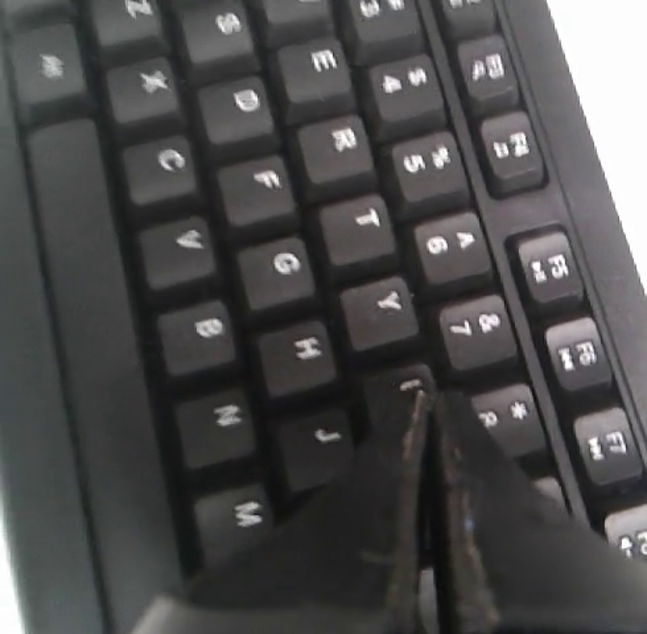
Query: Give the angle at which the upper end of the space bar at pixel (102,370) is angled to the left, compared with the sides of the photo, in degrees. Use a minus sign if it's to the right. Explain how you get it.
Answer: Ends: upper (55,121); lower (149,623)
Result: 11
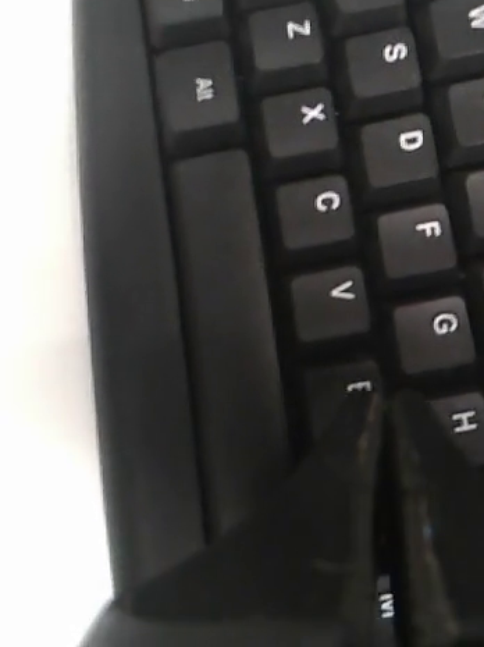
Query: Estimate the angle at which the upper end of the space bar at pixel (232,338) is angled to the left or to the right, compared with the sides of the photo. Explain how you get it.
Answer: Ends: upper (212,153); lower (250,529)
Result: 6 degrees left.
